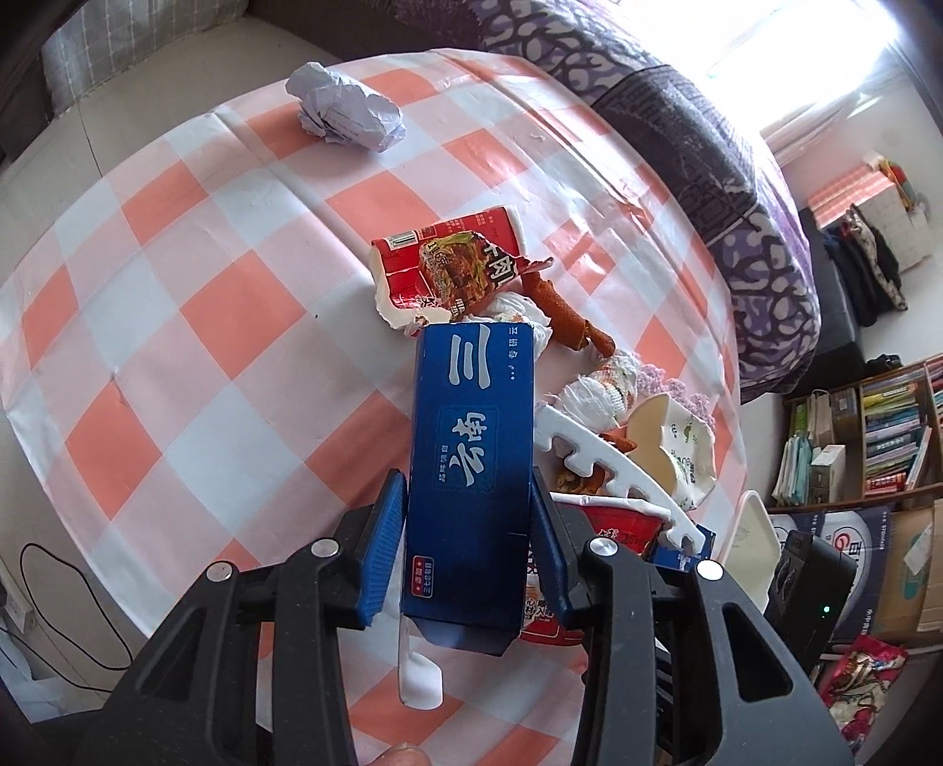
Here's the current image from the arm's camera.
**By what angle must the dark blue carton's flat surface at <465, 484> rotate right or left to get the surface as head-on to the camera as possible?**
turn it 7 degrees right

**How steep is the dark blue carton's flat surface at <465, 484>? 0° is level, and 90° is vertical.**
30 degrees

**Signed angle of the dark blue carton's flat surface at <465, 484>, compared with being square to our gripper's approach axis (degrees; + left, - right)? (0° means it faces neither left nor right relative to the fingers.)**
10

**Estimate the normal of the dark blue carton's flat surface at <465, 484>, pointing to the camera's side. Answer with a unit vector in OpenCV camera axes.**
(-0.11, -0.29, -0.95)

